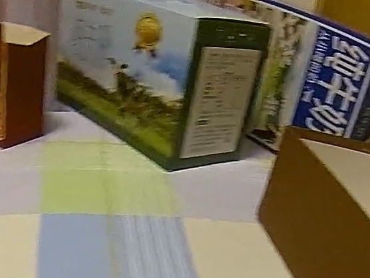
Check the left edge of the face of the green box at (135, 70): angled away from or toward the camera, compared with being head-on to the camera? away
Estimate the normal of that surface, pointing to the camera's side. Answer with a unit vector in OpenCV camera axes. x=-0.73, y=0.13, z=-0.67
